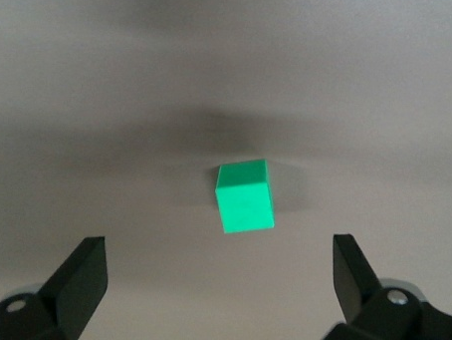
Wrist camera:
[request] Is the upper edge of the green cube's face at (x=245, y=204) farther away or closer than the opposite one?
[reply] Closer
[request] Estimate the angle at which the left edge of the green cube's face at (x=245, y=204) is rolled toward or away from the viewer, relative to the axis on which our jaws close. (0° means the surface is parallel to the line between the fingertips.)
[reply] 5° away
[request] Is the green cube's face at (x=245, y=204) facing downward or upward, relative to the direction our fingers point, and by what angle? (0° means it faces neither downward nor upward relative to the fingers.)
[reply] 6° down
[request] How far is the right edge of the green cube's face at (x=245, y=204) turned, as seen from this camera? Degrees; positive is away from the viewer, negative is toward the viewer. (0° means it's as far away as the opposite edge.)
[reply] -5
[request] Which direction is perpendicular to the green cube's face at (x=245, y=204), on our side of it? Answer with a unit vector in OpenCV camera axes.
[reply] x=-0.12, y=0.38, z=-0.92
